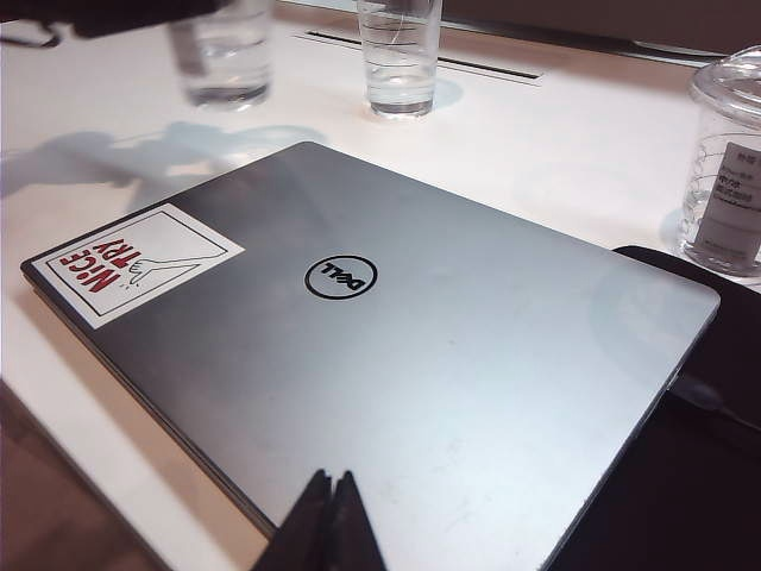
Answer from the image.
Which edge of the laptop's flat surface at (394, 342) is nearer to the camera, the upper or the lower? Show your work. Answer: Normal (right, down, forward): x=-0.05, y=-0.78, z=-0.62
Result: the lower edge
